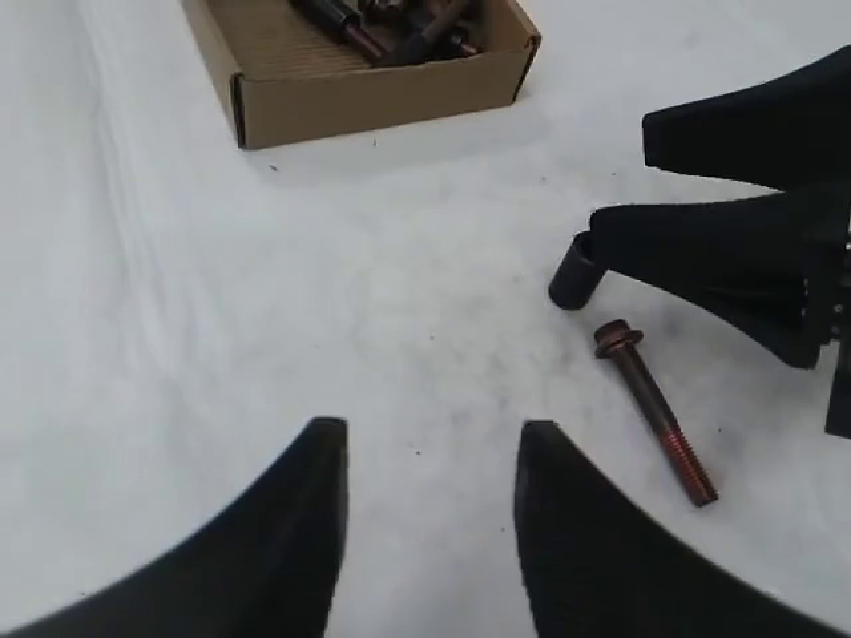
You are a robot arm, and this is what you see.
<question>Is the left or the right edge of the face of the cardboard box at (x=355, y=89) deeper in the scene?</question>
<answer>right</answer>
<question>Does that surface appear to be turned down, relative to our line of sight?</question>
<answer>yes</answer>
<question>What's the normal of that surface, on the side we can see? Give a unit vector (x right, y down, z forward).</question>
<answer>[0.41, 0.80, -0.44]</answer>
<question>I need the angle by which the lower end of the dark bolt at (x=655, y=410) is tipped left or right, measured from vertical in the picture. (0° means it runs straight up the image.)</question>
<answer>right by 29°</answer>
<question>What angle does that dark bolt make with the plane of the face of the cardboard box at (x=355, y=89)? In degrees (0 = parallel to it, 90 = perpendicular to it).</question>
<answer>85°</answer>
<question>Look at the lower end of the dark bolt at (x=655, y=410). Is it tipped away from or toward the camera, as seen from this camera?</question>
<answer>toward</answer>
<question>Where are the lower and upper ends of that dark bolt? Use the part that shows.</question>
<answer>(x=706, y=504) and (x=608, y=324)</answer>
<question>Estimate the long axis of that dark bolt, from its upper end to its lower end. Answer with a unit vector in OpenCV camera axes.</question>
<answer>[0.33, 0.85, -0.41]</answer>
